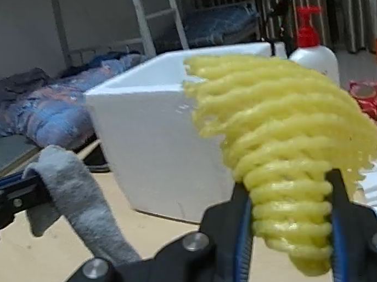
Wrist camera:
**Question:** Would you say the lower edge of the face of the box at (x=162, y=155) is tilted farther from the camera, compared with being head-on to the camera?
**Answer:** Yes

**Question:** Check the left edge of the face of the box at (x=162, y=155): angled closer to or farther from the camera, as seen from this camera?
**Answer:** Farther from the camera

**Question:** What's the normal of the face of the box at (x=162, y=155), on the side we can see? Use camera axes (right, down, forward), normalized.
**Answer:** (-0.50, 0.48, -0.72)

